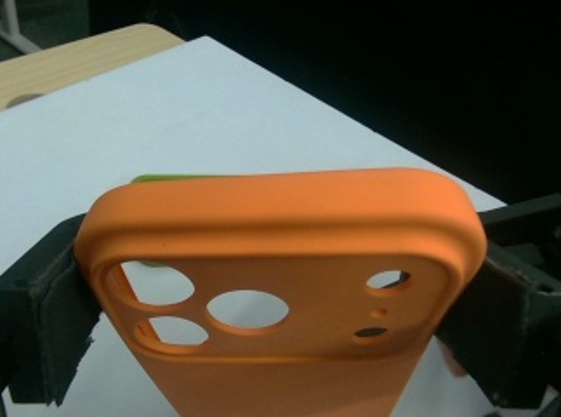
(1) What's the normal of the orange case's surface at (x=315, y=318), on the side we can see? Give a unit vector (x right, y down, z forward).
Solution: [0.05, 0.68, -0.73]
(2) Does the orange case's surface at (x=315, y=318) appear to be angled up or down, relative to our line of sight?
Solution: Down
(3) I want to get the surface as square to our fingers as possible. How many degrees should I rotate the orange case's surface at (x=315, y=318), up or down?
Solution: Turn it up by 26 deg
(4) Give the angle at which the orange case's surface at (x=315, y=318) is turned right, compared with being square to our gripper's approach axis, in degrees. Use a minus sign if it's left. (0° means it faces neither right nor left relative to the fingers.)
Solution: -4
